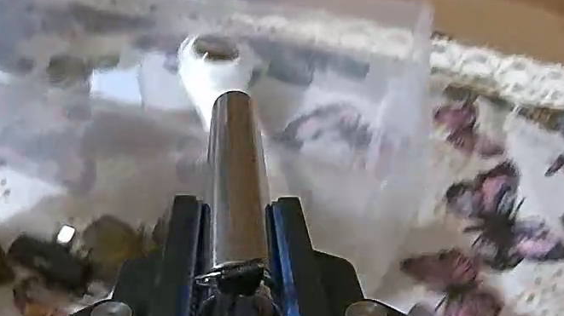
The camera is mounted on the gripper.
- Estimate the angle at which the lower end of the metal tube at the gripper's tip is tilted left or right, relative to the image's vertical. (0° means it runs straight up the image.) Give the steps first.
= Ends: lower (238,270); upper (234,90)
Result: right by 1°
